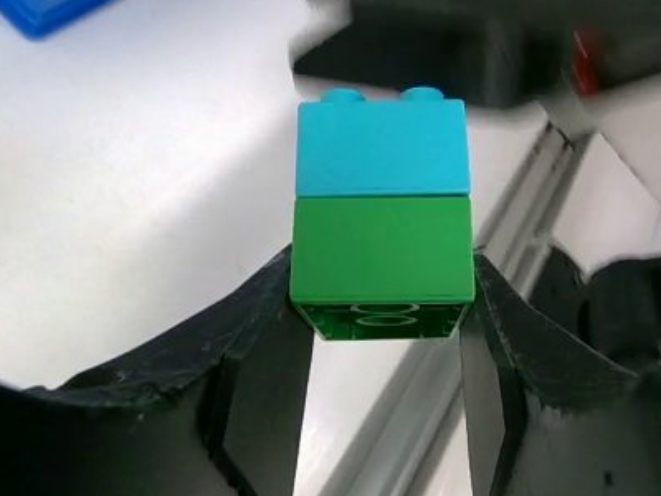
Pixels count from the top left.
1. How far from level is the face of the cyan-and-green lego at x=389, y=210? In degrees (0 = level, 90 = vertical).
36°
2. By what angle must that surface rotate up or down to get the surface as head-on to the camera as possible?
turn it down by 17°
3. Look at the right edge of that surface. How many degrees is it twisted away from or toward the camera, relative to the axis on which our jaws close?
away by 1°
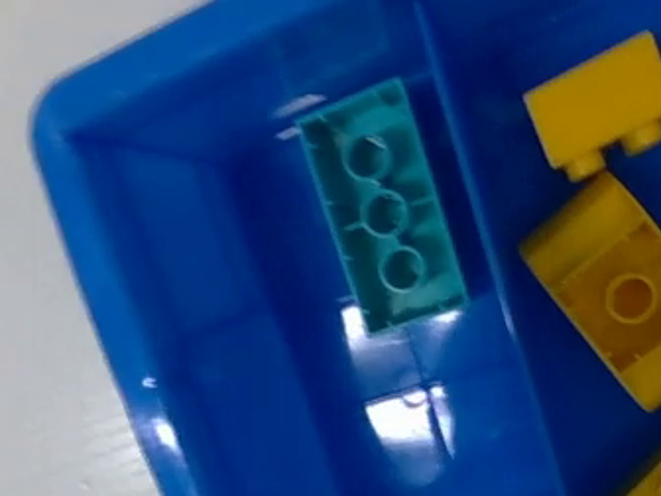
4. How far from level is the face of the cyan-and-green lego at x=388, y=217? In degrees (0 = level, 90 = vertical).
4°
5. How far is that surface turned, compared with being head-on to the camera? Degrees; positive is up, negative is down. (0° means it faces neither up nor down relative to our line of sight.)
-4
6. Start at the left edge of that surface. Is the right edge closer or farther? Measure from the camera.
closer
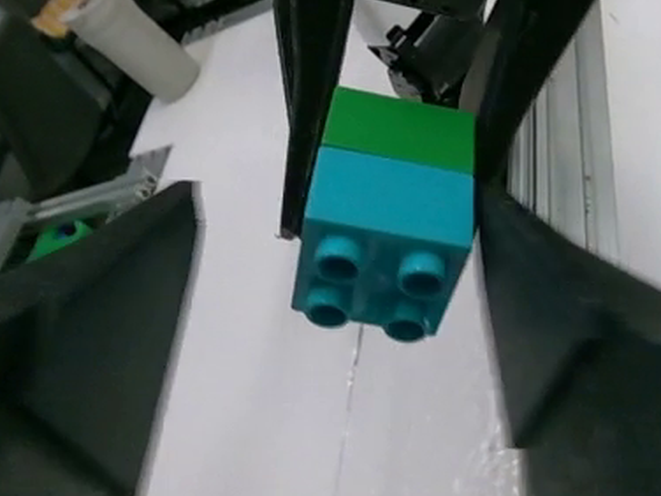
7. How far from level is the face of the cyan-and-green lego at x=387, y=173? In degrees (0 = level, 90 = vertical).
41°
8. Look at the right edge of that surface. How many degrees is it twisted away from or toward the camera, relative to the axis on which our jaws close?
away by 8°
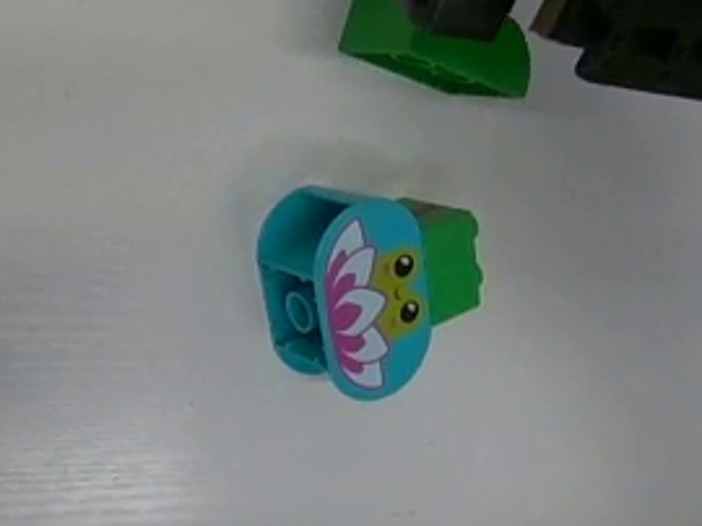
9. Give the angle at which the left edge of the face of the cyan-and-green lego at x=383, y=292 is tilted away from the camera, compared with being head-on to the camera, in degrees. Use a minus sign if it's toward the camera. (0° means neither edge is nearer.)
-40
